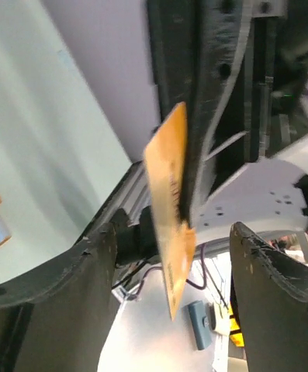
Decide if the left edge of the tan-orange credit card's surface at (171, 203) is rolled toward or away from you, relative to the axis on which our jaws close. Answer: toward
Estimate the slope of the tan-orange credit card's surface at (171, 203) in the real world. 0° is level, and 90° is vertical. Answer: 21°
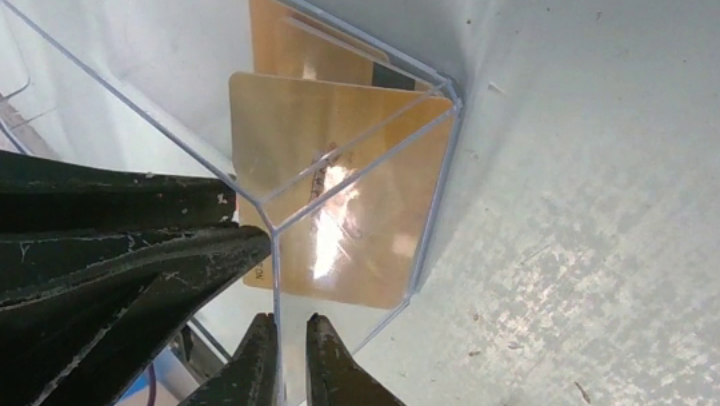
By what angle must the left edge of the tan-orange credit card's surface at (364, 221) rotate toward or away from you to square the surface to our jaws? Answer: turn it 3° away from me
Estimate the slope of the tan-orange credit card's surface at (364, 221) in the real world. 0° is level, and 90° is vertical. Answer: 50°
